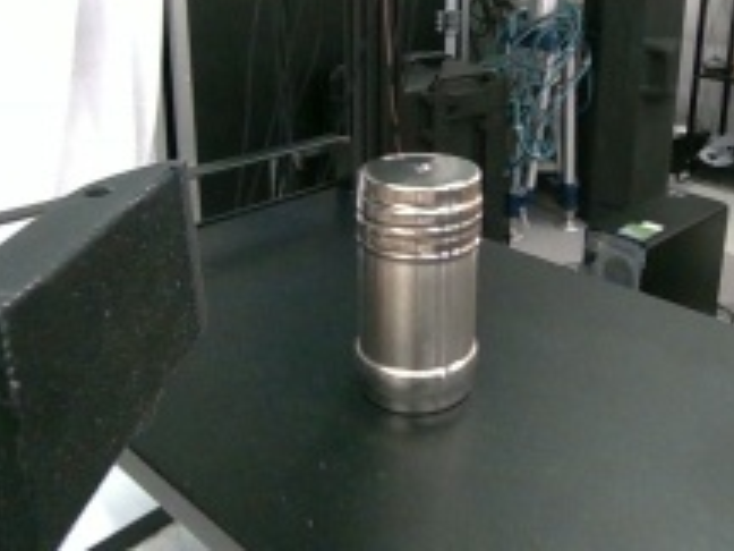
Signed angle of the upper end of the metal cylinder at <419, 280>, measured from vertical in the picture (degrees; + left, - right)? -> 2
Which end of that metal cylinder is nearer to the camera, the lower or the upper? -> Upper
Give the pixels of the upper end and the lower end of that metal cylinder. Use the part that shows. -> <414, 155> and <424, 412>
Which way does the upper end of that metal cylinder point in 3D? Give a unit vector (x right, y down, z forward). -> x=-0.06, y=-0.91, z=-0.41
